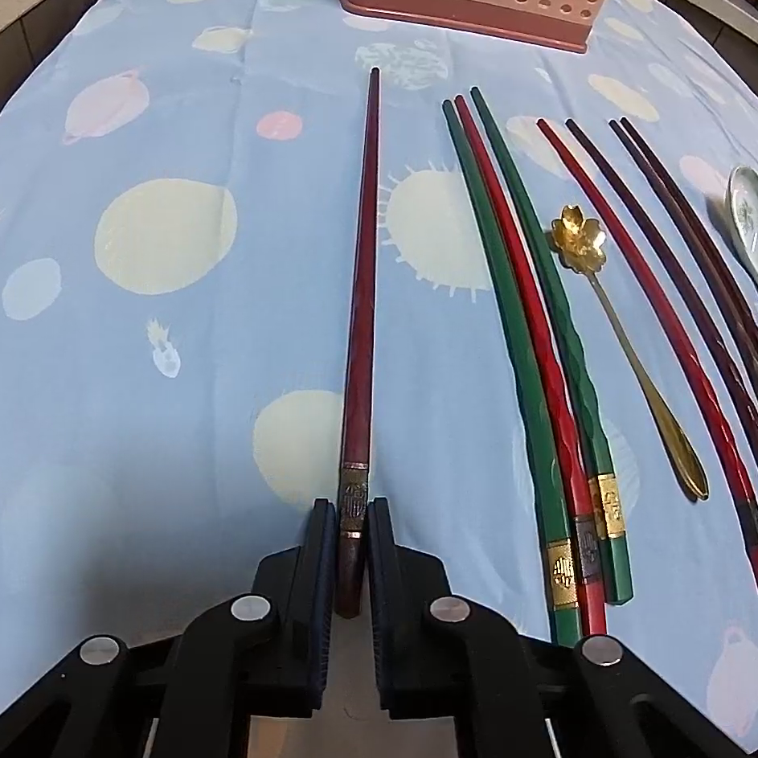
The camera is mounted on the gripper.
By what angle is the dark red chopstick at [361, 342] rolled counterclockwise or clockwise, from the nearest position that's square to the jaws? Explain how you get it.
Ends: upper [375, 67]; lower [346, 617]
Axis, lower to upper (right, down, forward): x=0.03, y=-0.90, z=0.44
Fingers: x=-0.07, y=-0.25, z=0.96
Result: clockwise by 4 deg
